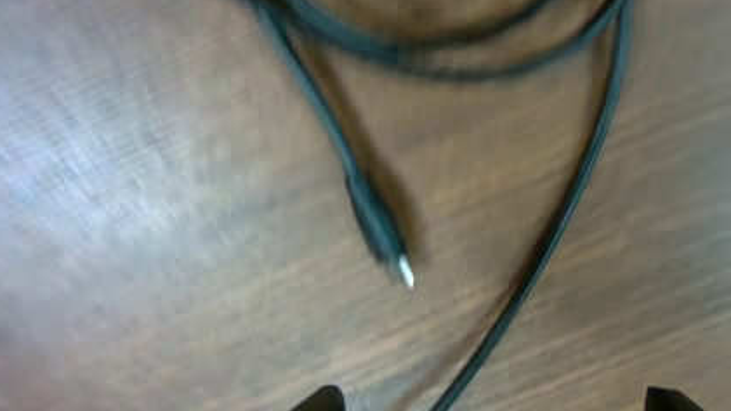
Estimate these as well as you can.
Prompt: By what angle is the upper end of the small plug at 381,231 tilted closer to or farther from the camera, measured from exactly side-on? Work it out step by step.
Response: Ends: upper 353,173; lower 410,289
Axis, lower to upper (right, down, forward): (-0.41, -0.84, -0.36)
Result: Closer by 24 degrees.

